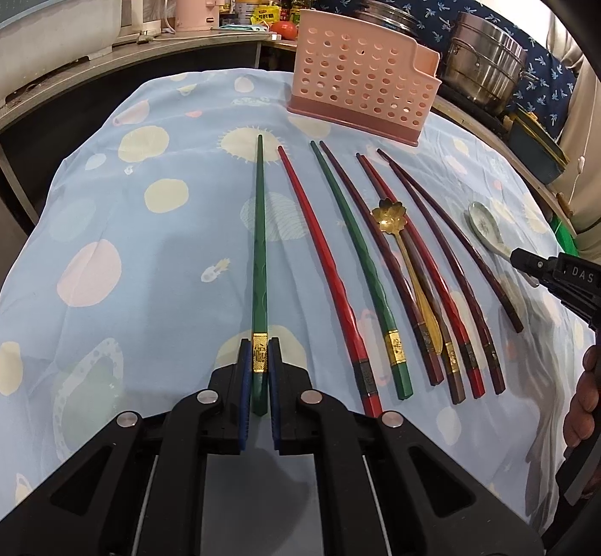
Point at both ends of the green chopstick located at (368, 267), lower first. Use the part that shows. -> (406, 399) and (311, 141)
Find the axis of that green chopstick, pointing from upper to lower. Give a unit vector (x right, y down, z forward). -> [0.19, 0.85, -0.49]
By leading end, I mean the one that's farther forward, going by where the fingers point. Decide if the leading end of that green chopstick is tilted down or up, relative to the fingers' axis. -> up
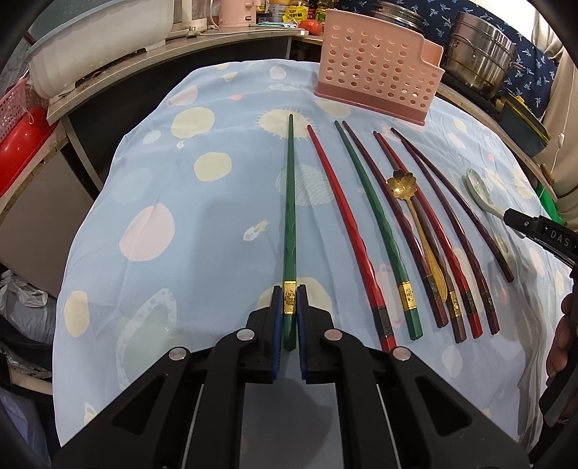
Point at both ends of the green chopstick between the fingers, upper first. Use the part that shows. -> (291, 114) and (289, 350)
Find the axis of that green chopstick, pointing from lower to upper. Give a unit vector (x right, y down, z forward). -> [0.01, -0.83, 0.56]
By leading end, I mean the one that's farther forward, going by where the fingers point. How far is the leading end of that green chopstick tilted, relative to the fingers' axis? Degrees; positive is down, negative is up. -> -41
